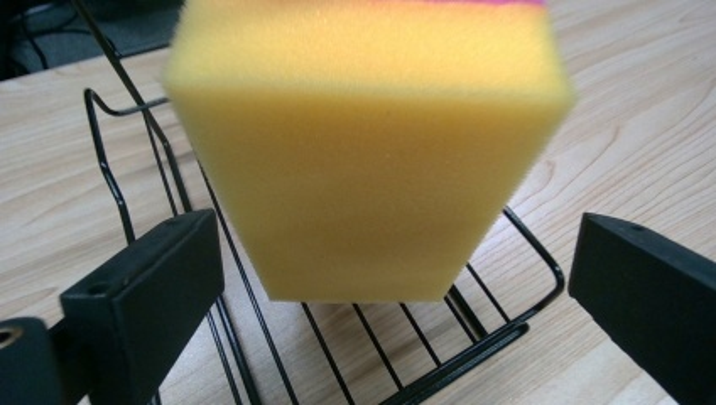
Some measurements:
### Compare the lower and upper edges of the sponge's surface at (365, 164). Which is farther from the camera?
The lower edge

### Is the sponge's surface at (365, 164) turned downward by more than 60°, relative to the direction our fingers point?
No

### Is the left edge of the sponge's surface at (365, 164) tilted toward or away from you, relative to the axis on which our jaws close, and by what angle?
0°

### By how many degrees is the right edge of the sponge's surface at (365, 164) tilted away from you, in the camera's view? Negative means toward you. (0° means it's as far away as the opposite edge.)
0

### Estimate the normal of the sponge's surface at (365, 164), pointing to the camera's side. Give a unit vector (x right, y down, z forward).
x=-0.01, y=0.84, z=-0.54

